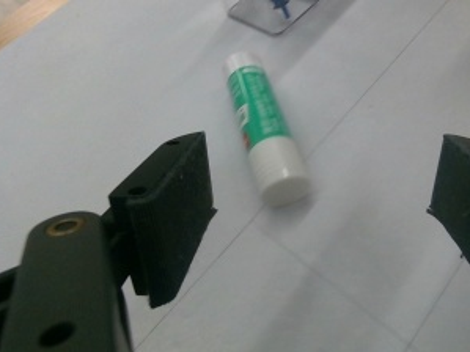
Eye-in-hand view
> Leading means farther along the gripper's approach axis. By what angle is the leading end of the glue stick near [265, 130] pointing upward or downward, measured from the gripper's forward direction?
upward by 42°
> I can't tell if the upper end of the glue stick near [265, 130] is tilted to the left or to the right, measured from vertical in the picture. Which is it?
to the left
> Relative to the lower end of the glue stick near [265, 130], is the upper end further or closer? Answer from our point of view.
further
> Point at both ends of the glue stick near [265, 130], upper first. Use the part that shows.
[238, 53] and [290, 202]
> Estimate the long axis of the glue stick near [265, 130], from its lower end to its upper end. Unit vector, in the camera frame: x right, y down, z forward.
x=-0.21, y=-0.80, z=0.56
